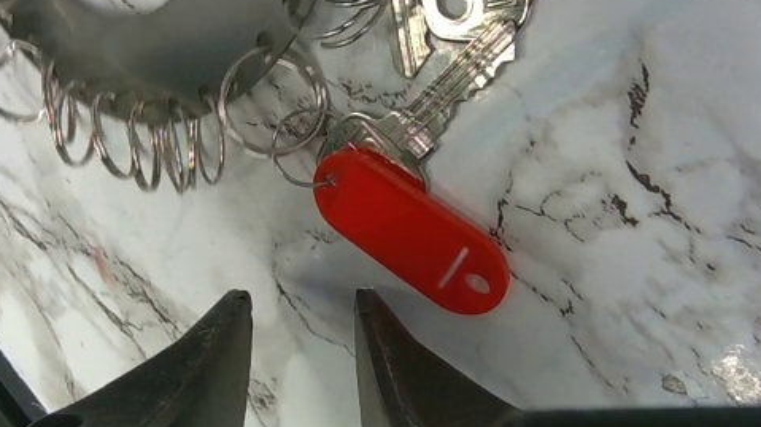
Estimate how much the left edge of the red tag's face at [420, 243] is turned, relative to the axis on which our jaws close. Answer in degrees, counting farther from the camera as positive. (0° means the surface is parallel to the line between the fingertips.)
29

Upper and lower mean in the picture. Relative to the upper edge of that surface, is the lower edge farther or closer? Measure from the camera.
Farther.

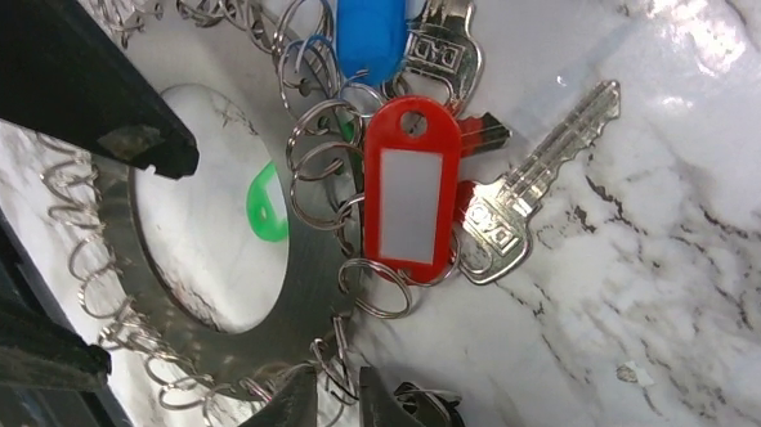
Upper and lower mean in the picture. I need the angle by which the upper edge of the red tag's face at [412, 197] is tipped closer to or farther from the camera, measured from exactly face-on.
Closer by 26°.

